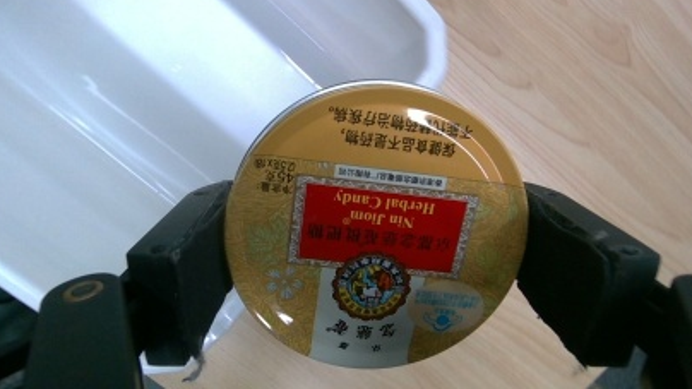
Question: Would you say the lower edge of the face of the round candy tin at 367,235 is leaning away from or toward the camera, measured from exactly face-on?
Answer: away from the camera

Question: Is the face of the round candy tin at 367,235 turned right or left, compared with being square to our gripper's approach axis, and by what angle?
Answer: 1 deg right

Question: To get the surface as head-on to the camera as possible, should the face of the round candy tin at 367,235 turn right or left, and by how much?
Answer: turn it 5 deg left

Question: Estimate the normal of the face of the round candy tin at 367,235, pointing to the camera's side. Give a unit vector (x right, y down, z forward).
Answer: (0.03, 0.27, -0.96)

